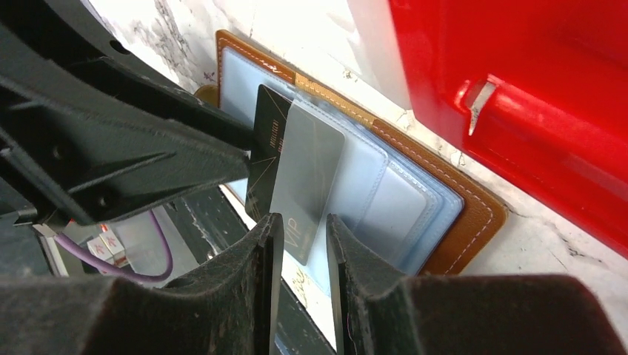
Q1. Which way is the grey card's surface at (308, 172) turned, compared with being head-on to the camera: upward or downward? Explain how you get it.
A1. Normal (right, down, forward): [-0.63, 0.32, -0.71]
Result: downward

